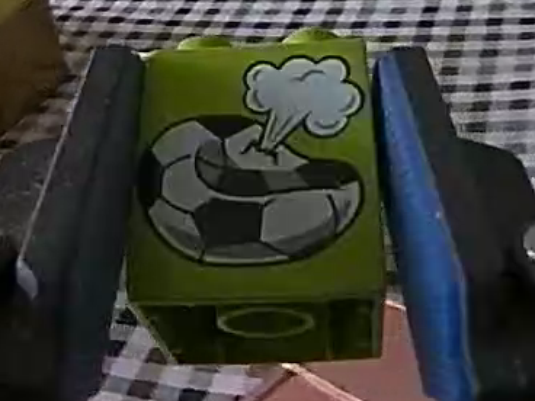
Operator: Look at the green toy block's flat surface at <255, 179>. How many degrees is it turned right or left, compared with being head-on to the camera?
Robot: 7° left
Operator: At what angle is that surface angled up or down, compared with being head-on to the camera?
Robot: 26° up
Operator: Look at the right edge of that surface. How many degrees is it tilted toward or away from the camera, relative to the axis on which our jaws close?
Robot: 6° toward
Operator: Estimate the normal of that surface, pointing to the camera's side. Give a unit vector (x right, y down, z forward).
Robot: x=-0.09, y=-0.42, z=-0.90
